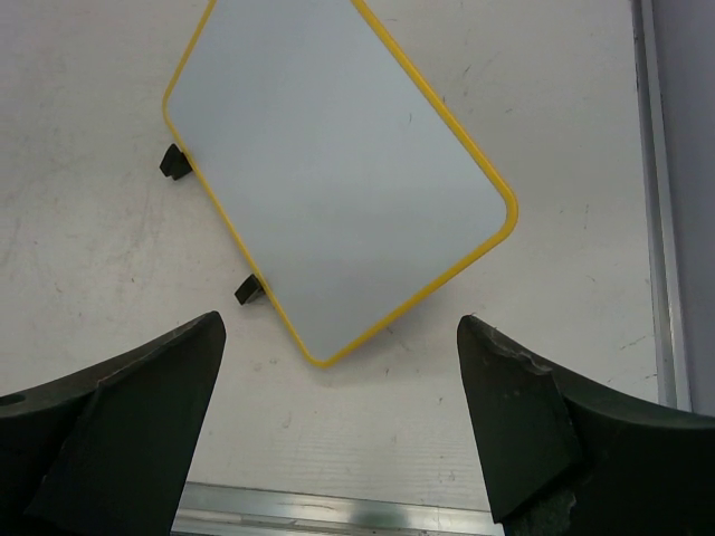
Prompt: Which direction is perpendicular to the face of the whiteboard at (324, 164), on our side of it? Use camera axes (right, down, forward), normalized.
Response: (-0.57, 0.16, -0.80)

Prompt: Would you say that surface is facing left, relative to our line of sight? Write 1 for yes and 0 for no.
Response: 1

